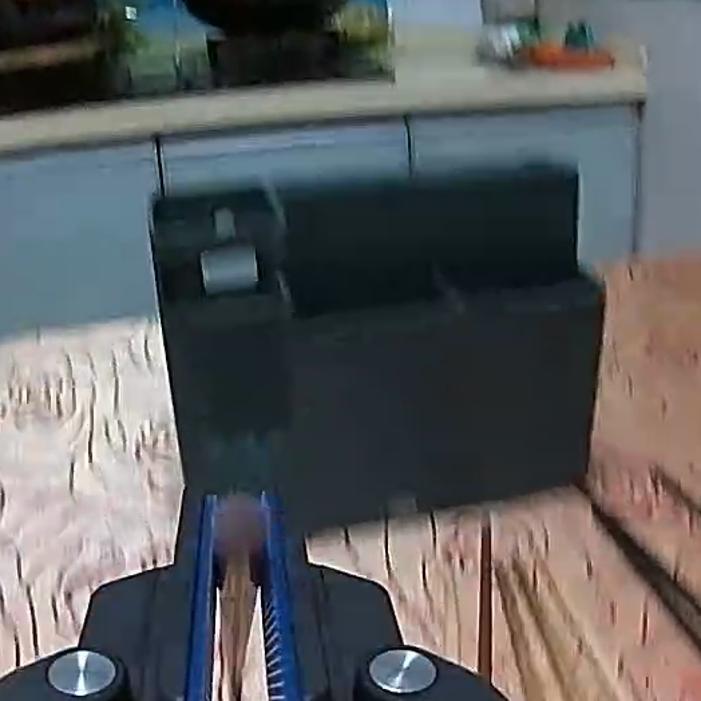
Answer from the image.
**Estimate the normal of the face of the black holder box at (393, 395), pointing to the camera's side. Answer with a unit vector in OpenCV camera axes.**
[0.20, 0.42, -0.88]

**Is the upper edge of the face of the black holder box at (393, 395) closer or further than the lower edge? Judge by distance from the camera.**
Closer.

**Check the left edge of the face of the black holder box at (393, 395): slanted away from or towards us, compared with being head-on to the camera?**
Towards.

